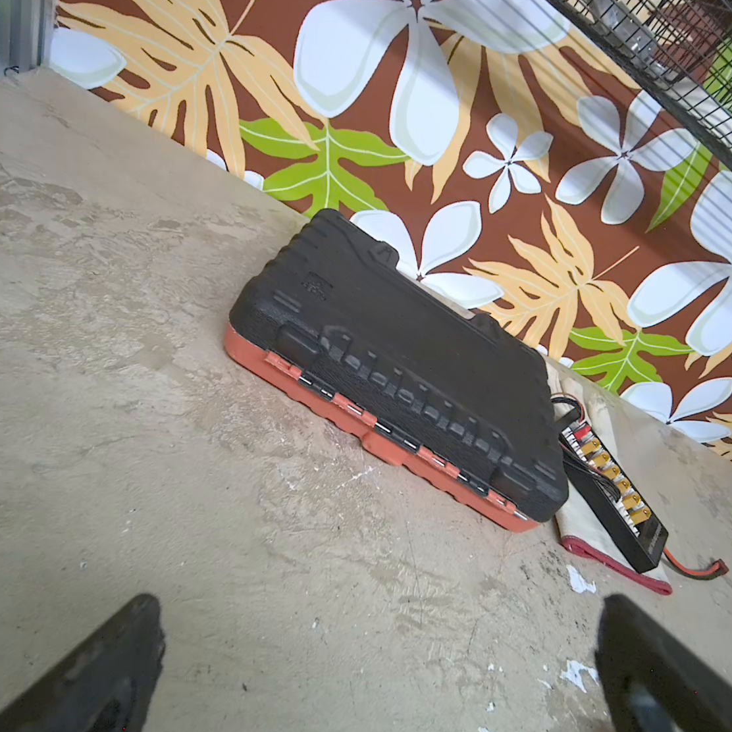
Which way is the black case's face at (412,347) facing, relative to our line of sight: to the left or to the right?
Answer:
to the right
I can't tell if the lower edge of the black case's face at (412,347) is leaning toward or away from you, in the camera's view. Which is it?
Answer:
toward me
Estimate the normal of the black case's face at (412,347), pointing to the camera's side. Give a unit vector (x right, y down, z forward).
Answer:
(0.48, -0.66, -0.58)
